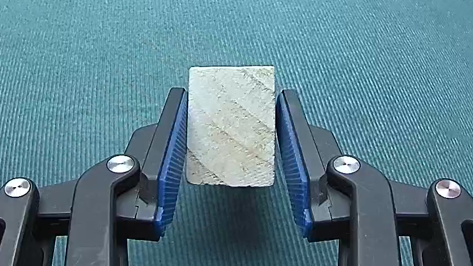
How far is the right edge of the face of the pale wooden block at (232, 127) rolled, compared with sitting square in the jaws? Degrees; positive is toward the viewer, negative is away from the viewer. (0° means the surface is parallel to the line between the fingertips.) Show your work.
Normal (right, down, forward): x=-0.09, y=-0.05, z=-0.99
Line between the fingertips: x=1.00, y=0.00, z=0.03
Result: 7
